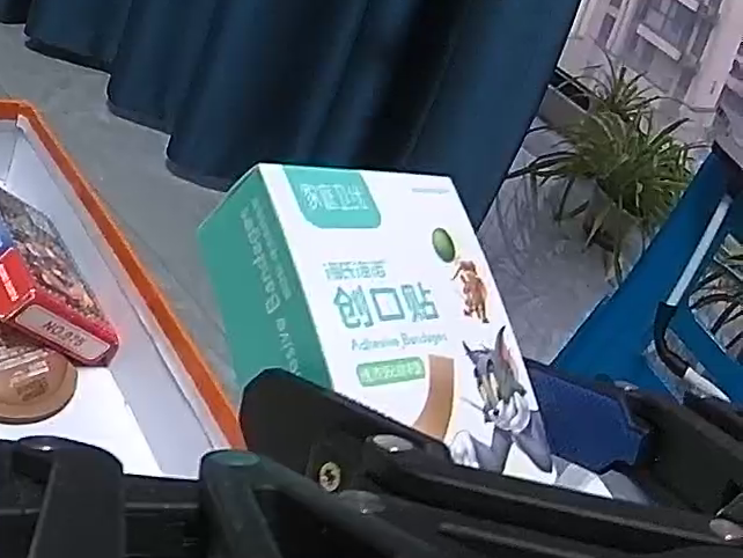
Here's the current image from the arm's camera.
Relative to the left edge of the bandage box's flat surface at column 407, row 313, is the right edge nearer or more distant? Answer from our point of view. more distant
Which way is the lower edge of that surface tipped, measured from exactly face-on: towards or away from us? towards us
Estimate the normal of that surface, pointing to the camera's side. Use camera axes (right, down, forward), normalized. x=0.62, y=-0.49, z=-0.62
